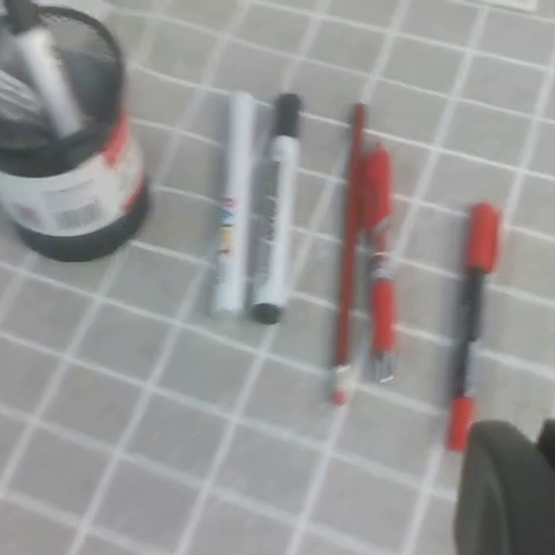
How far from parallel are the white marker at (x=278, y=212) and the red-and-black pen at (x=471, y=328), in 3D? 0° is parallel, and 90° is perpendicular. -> 7°.
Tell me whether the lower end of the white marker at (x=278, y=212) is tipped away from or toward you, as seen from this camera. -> Toward.
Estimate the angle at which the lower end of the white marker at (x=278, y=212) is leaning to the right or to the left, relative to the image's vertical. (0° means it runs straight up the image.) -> Left by 6°.
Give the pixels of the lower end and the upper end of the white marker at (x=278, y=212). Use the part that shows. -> (x=266, y=323) and (x=291, y=94)
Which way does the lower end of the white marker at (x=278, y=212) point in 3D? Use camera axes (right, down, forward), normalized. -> [-0.09, 0.87, -0.49]
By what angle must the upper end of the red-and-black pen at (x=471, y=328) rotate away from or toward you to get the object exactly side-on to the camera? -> Turn it toward me by 25°.
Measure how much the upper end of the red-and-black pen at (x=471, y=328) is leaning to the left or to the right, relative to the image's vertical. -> Right by 7°.
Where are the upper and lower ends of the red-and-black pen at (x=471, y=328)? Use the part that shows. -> (x=487, y=204) and (x=456, y=450)
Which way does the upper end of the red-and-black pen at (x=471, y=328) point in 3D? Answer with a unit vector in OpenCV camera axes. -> [0.19, -0.88, 0.44]
